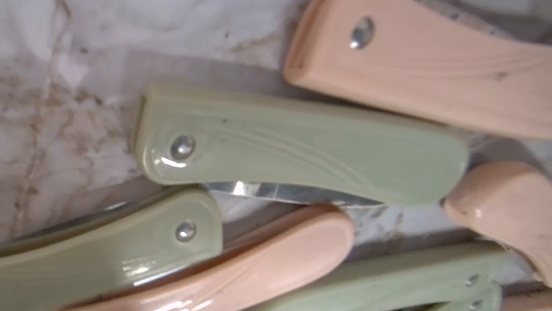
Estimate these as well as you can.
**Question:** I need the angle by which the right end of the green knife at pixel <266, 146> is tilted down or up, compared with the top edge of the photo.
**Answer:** Down by 8 degrees

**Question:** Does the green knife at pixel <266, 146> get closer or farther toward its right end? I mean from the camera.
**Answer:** Farther

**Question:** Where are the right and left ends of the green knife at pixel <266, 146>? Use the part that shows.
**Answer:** <463, 174> and <134, 128>

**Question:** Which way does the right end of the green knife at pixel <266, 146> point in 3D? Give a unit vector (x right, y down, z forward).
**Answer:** (0.76, 0.14, 0.64)

